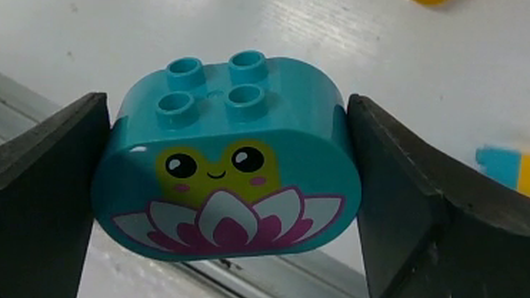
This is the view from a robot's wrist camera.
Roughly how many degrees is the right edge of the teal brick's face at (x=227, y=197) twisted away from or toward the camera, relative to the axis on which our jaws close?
away by 1°
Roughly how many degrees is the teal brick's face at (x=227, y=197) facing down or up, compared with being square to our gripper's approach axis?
up by 23°
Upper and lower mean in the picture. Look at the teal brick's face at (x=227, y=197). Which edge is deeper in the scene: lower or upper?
lower
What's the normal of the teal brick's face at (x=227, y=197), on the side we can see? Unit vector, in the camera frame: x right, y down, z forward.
(0.03, 0.62, -0.78)
